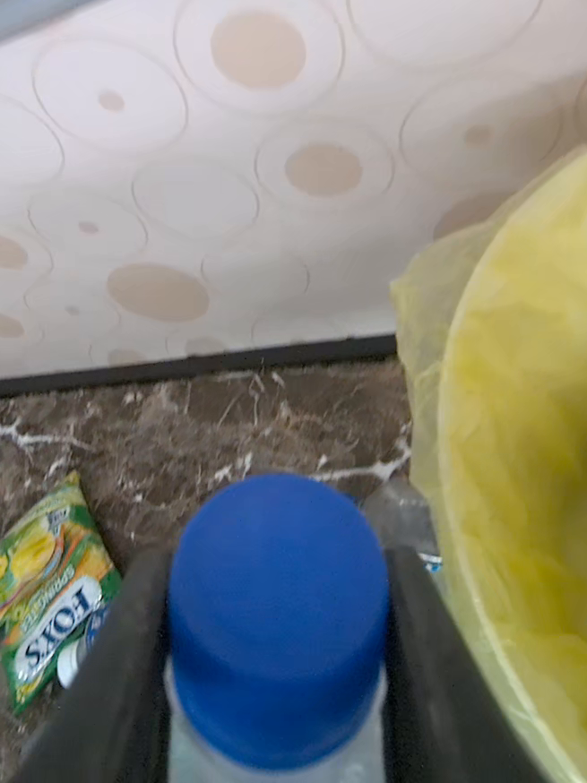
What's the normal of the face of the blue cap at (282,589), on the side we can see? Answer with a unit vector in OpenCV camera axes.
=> [0.01, -0.61, -0.79]
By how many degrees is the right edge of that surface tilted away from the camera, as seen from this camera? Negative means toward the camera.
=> 0
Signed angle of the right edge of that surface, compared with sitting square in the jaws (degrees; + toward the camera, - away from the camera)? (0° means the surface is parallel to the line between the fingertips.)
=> 0
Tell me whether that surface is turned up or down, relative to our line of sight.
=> up
